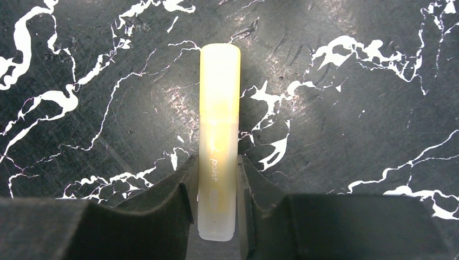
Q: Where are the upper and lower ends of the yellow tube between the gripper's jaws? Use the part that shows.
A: [220, 43] and [215, 241]
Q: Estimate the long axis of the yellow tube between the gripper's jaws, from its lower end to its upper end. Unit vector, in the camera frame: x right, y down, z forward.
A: x=0.03, y=-0.98, z=-0.18
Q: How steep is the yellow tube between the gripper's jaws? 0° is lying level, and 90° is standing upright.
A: 1 degree.
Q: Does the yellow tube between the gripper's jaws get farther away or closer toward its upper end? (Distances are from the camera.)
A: Closer.
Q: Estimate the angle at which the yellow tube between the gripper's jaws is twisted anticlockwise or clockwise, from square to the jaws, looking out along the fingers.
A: Clockwise by 3 degrees.
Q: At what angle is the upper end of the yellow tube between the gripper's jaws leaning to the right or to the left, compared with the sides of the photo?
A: Right by 1 degree.
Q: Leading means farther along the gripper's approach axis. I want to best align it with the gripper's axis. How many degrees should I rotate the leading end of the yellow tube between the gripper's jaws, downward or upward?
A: Turn it down by 51 degrees.
